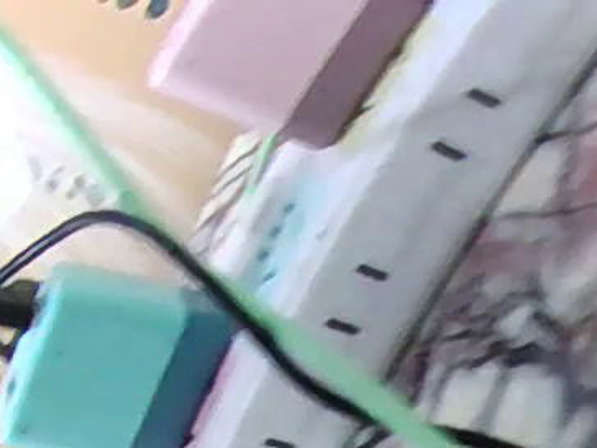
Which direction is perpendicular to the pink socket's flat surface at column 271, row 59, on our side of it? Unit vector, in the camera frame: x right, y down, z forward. (0.16, 0.32, -0.93)
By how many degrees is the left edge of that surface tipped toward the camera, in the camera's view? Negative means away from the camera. 7
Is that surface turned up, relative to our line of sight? no
